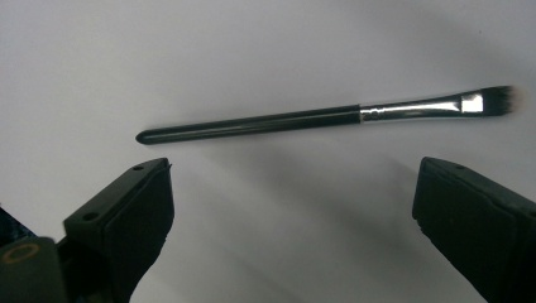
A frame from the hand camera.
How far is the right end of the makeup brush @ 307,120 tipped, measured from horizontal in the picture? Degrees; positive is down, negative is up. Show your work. Ends: right 516,99; left 135,138
Result: -6
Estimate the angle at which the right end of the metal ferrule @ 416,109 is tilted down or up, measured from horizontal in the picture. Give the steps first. Ends: right 483,104; left 360,114
Result: up by 5 degrees
